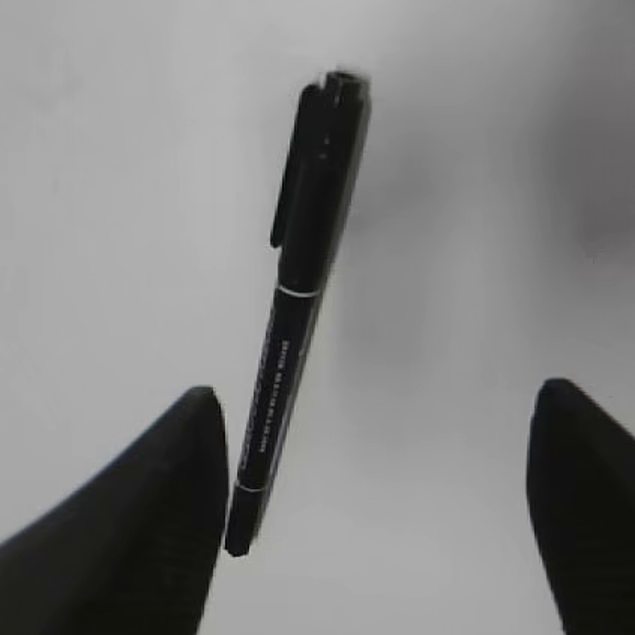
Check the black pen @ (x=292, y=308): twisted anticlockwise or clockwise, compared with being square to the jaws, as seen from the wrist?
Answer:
Clockwise.
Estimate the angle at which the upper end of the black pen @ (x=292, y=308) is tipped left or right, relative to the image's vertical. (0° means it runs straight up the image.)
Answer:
12° right.
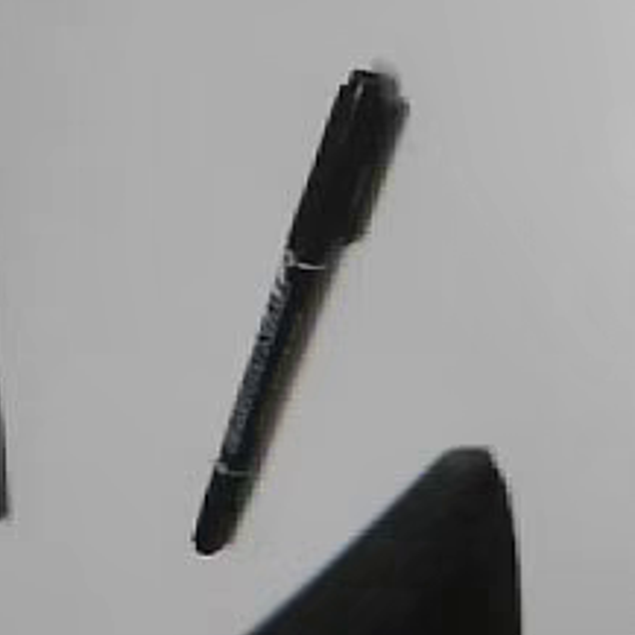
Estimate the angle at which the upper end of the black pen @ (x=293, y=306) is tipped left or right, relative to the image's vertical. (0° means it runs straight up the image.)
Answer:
21° right.
